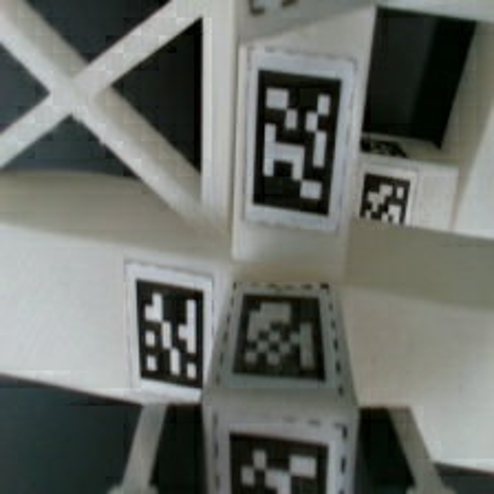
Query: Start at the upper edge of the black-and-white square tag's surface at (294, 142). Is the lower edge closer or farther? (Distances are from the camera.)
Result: farther
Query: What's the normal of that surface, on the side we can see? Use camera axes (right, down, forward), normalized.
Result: (-0.10, 0.41, -0.91)
